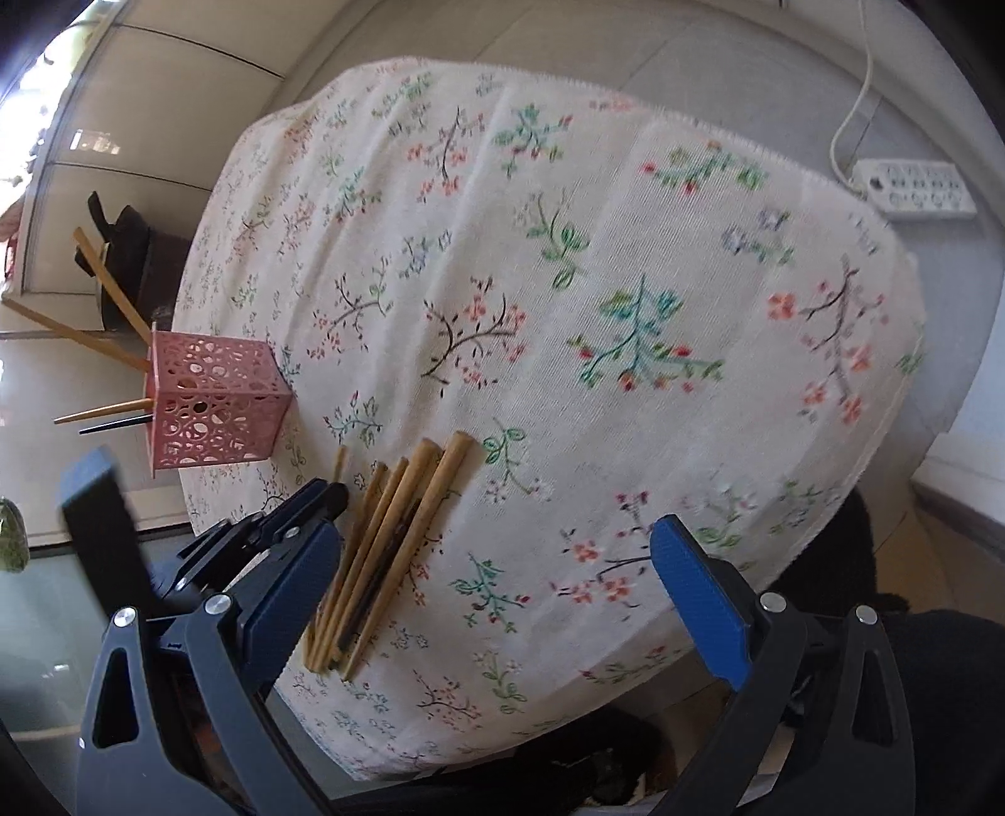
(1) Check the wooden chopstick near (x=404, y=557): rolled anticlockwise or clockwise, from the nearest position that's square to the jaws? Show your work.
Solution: Ends: lower (x=344, y=678); upper (x=466, y=434)
Axis, upper to lower (right, down, forward): x=-0.46, y=0.85, z=0.26
Fingers: x=-0.02, y=-0.24, z=0.97
Result: clockwise
